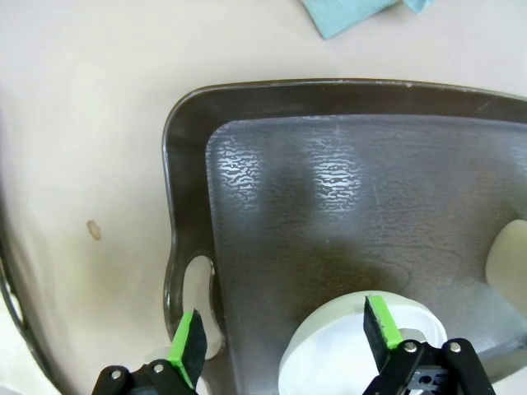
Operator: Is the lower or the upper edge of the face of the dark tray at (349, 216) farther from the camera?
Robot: Lower
